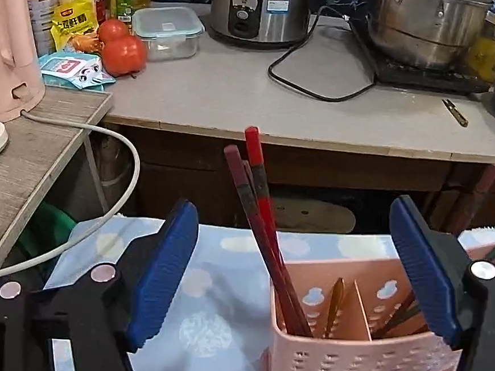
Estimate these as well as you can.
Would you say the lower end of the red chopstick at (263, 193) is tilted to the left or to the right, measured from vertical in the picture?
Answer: right
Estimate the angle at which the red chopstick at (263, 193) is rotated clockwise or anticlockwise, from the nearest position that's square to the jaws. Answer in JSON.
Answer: {"direction": "anticlockwise", "degrees": 11}
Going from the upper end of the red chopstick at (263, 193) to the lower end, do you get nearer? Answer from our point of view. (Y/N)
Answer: N
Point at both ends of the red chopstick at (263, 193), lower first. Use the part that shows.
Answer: (277, 260) and (249, 126)
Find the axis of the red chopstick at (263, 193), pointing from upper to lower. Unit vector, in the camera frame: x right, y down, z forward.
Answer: (0.20, 0.94, 0.28)
